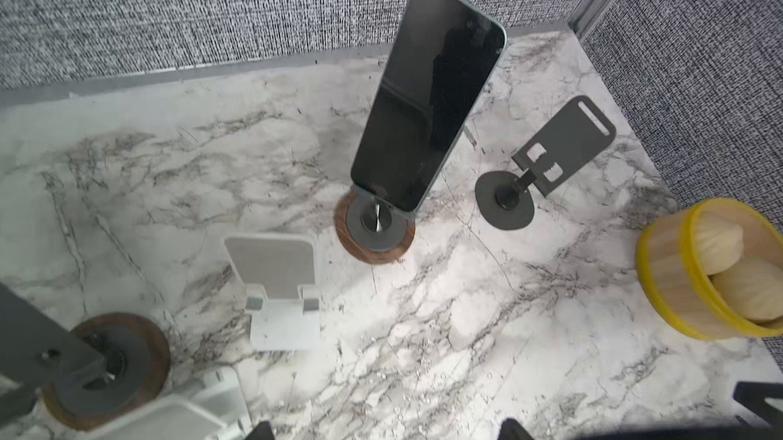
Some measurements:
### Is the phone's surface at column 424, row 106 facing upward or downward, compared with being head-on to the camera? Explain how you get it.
Normal (right, down, forward): x=-0.21, y=0.49, z=-0.84
Result: Down.

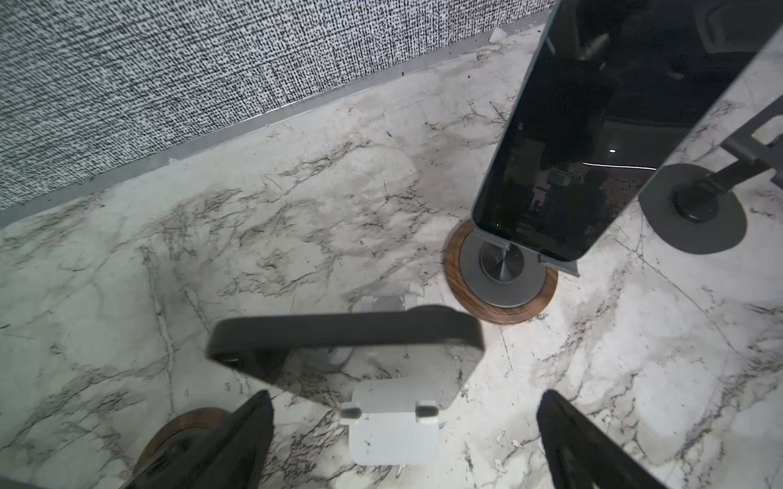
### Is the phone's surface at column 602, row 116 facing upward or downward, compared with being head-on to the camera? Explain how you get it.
Normal (right, down, forward): x=-0.37, y=0.61, z=-0.70
Result: Down.

